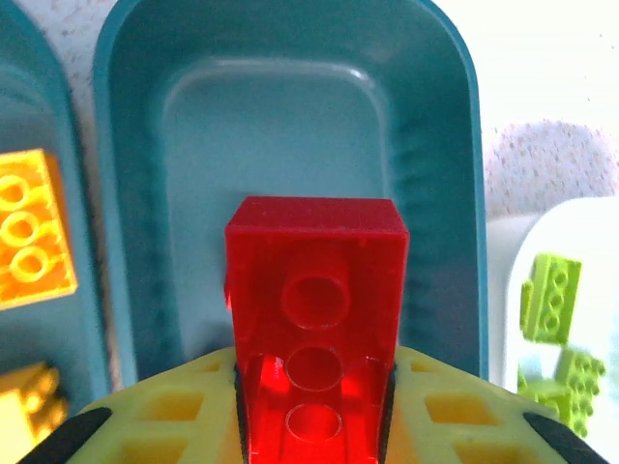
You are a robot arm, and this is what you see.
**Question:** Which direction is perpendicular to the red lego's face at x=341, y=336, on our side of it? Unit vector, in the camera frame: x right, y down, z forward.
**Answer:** [0.02, 0.33, -0.94]

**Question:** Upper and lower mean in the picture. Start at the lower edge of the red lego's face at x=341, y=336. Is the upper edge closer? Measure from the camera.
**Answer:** Yes.

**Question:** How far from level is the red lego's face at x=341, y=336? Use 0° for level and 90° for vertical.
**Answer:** 22 degrees.

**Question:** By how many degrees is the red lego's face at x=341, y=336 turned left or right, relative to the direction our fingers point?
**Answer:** 2 degrees right.

